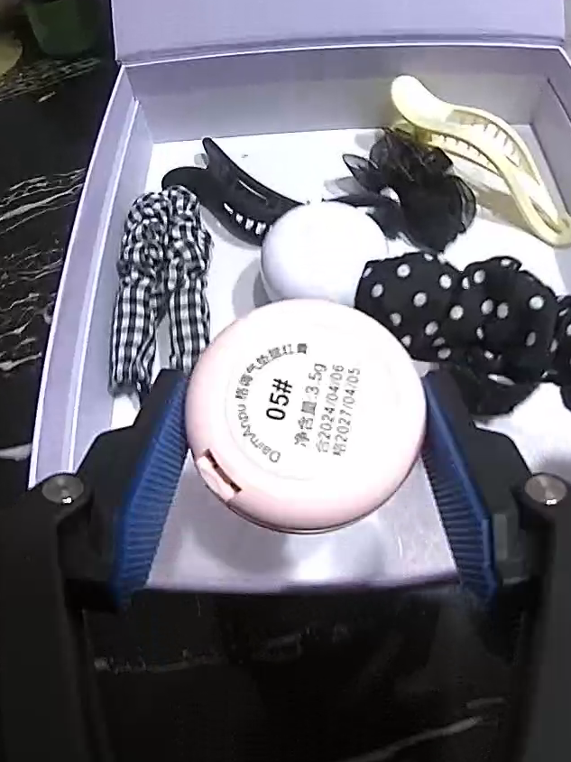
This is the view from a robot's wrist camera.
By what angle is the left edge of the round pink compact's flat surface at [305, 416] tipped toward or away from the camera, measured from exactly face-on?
toward by 3°
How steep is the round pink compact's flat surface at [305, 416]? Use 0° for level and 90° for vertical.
6°
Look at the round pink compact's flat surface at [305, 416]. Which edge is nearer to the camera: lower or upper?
lower
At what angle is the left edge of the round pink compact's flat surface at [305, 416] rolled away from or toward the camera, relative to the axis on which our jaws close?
toward by 2°
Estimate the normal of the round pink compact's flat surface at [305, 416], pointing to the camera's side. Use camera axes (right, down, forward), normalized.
(0.01, -0.31, -0.95)
